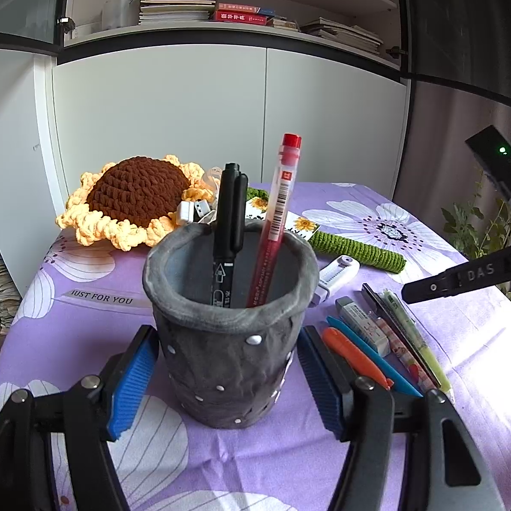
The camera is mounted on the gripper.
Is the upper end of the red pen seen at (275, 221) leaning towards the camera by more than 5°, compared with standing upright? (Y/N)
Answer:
N
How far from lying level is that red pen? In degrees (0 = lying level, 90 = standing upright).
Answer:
71°
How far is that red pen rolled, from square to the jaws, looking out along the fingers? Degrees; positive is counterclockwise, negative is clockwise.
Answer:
-10
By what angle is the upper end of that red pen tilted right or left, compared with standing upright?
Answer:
right by 7°
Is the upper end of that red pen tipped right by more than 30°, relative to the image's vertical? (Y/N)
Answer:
N
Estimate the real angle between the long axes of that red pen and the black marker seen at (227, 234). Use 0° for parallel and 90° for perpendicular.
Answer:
6°
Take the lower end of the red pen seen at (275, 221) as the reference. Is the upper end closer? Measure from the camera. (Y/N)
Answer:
Y
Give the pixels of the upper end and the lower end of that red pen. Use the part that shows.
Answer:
(294, 134) and (253, 308)
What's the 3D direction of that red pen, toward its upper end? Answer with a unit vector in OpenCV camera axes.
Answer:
[0.22, -0.93, -0.28]
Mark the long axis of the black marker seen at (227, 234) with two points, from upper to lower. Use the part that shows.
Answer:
(234, 163) and (219, 307)
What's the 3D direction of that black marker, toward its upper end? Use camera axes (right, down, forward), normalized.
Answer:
[0.13, -0.97, -0.23]
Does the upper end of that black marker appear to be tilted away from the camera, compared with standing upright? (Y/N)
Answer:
Y
